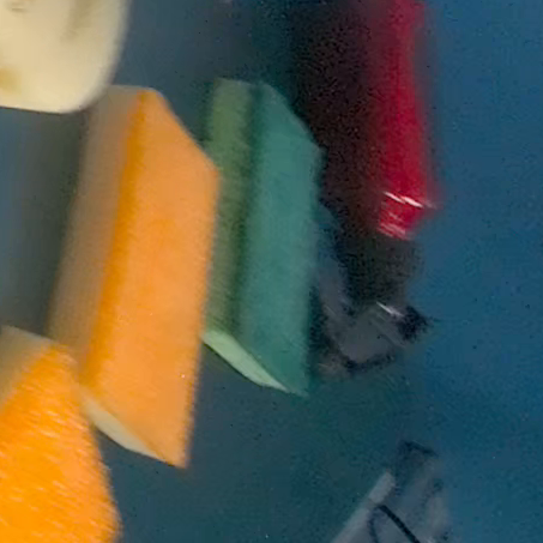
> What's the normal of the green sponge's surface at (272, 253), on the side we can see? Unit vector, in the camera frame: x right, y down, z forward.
x=0.95, y=0.13, z=-0.29
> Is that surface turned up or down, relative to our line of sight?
down
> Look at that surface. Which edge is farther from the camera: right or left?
right
